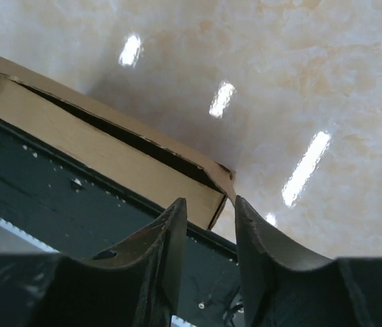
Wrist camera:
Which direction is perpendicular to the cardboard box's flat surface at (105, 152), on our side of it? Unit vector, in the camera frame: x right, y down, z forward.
[-0.21, 0.17, -0.96]
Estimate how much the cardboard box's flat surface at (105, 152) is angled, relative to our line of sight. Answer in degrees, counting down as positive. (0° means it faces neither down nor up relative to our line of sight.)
9
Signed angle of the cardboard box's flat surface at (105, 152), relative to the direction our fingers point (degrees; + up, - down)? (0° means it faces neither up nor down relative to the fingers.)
40
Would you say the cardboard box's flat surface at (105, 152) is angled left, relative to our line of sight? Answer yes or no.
Yes.
